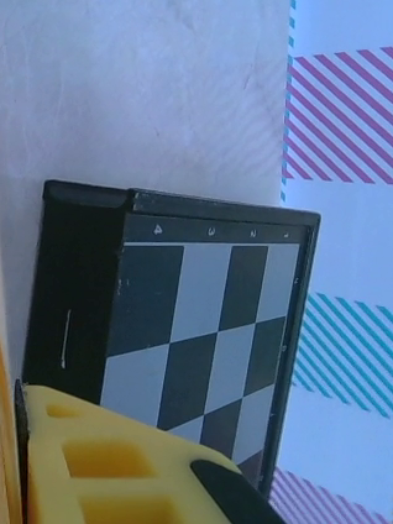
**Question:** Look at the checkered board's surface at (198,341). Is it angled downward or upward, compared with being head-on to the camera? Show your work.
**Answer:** Normal (right, down, forward): x=0.86, y=0.19, z=-0.47
Result: Down

